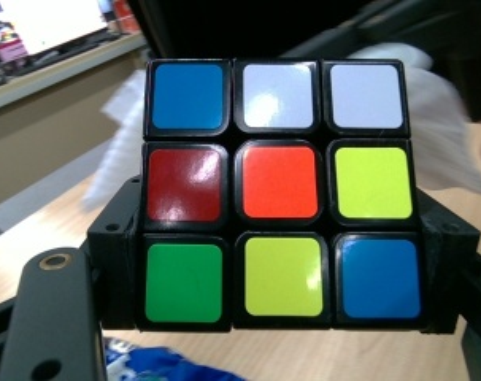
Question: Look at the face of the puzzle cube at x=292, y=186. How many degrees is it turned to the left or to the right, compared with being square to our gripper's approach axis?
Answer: To the left by 2 degrees

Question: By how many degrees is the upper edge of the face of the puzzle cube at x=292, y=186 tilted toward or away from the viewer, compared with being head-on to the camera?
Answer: Away from the viewer by 11 degrees

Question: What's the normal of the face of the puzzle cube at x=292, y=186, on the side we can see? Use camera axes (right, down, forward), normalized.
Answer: x=0.00, y=-0.18, z=-0.98

